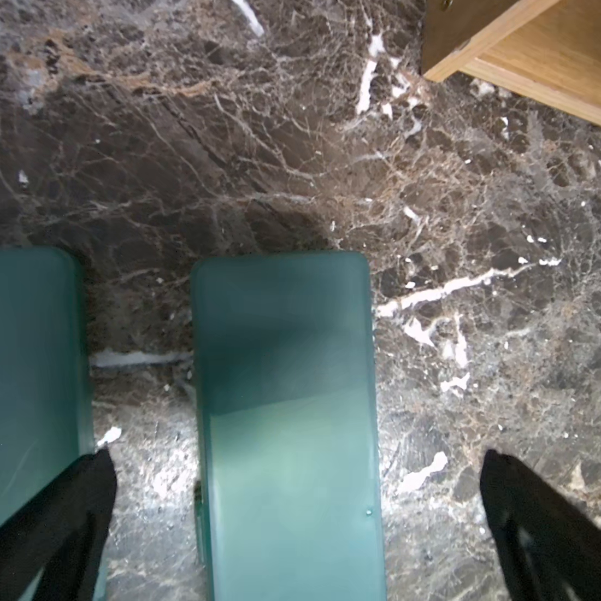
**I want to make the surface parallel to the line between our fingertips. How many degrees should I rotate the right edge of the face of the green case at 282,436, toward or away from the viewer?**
turn it toward the viewer by 18 deg

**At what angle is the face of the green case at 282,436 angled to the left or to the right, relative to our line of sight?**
to the right by 15 deg

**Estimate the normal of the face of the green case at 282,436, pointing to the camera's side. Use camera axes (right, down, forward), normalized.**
[0.29, 0.05, -0.96]

